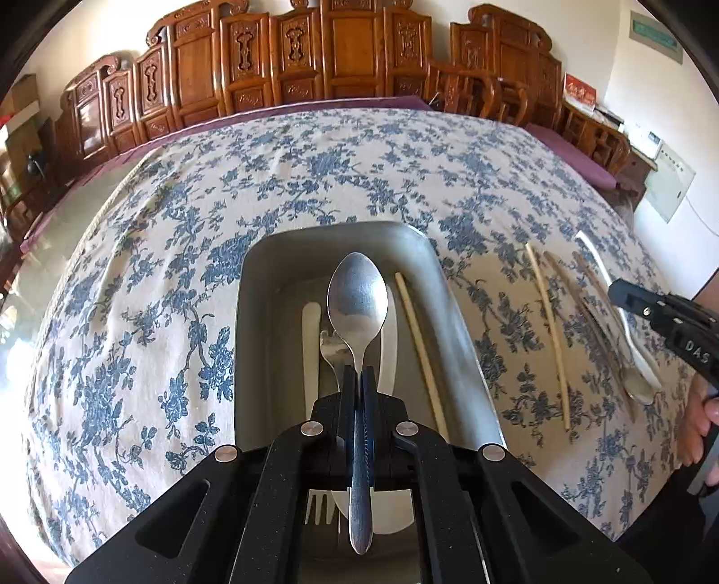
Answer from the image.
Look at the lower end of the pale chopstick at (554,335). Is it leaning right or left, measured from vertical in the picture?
Right

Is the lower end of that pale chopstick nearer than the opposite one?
Yes

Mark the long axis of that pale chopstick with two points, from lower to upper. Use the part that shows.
(567,430) and (527,242)

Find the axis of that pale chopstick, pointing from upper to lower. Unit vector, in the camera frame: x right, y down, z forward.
x=-0.14, y=0.80, z=-0.59

